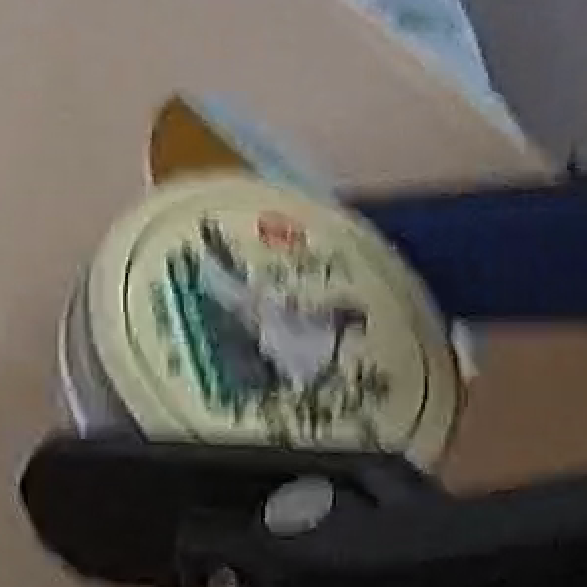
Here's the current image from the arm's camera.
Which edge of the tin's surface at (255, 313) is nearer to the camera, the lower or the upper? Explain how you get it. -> Normal (right, down, forward): (0.30, -0.62, -0.72)
Result: the lower edge
